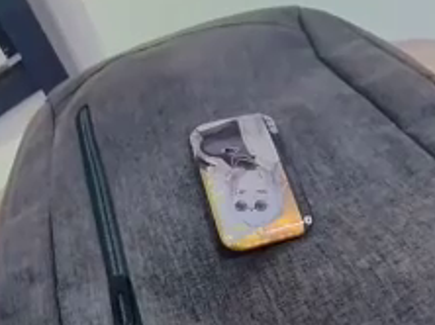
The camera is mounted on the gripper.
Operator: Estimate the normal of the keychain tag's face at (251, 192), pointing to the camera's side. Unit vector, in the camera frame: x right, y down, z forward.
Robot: [-0.07, -0.55, -0.83]
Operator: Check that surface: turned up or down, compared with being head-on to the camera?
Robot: up
